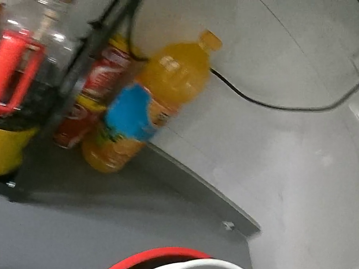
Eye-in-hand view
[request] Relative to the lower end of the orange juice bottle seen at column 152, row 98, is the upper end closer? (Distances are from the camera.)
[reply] Yes
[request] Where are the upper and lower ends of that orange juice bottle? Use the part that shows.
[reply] column 213, row 34 and column 92, row 166
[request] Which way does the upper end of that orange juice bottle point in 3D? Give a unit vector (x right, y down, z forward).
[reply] [0.69, -0.67, -0.26]
